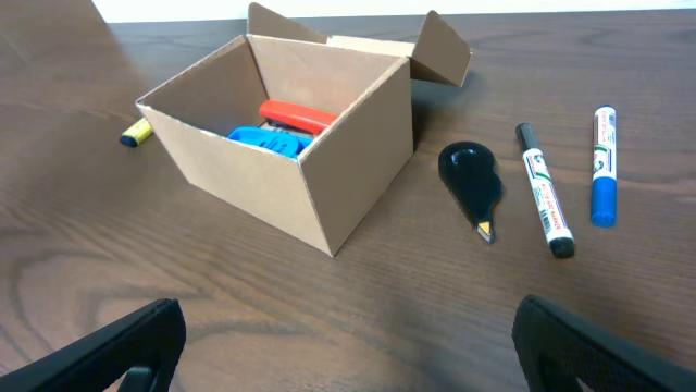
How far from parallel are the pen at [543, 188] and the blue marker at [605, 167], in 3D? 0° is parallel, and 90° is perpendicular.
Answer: 17°
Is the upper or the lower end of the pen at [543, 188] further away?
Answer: Upper
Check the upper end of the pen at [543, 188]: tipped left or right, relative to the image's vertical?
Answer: Left
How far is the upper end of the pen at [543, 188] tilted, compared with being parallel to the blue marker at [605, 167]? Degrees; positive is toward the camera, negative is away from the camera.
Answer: 1
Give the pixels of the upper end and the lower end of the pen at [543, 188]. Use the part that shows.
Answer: [522, 123] and [564, 257]
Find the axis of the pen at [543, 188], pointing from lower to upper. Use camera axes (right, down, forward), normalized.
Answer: [0.15, -0.72, 0.67]
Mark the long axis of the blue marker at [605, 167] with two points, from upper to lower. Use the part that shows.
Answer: [605, 105] and [604, 227]
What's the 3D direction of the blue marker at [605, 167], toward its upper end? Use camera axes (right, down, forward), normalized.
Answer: [0.41, -0.73, 0.55]
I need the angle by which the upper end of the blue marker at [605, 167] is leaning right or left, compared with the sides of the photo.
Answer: Right by 1°
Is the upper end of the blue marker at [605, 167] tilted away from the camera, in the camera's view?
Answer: Yes
